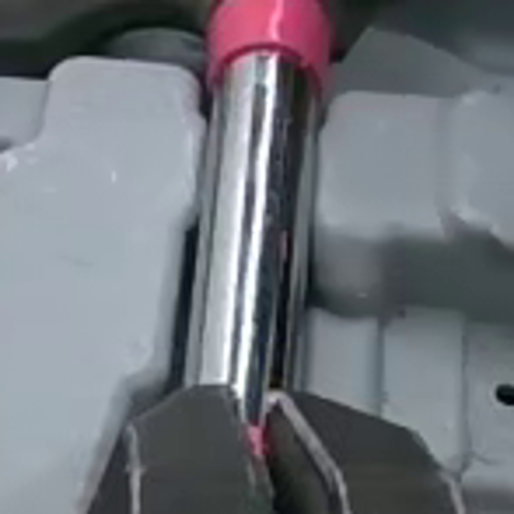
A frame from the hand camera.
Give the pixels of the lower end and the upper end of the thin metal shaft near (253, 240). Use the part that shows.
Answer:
(228, 418) and (280, 54)
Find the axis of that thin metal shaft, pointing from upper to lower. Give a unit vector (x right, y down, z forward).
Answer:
[-0.11, 0.80, -0.58]
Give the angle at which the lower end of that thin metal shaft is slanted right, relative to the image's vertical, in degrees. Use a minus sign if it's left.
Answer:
-8
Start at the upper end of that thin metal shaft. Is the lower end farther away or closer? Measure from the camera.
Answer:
closer
